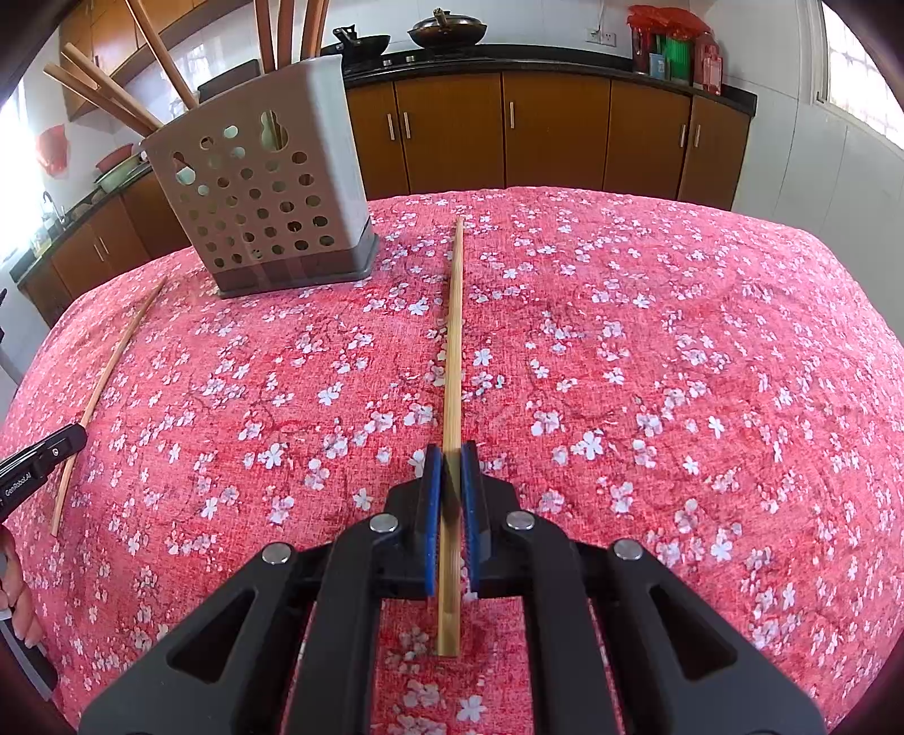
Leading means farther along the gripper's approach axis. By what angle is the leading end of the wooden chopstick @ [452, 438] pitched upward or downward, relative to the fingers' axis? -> 34° upward.
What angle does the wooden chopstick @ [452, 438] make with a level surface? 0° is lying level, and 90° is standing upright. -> 1°.
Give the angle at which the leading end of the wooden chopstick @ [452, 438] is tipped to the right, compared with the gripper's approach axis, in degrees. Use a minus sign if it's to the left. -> 1
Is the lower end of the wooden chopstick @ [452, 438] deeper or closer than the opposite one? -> Closer.
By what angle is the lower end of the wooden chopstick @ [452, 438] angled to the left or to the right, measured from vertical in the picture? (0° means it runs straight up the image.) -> 1° to the left.
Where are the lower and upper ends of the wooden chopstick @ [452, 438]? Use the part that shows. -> [447, 656] and [457, 216]
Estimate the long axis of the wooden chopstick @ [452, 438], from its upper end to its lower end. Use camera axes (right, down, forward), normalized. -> (-0.02, 0.75, -0.66)
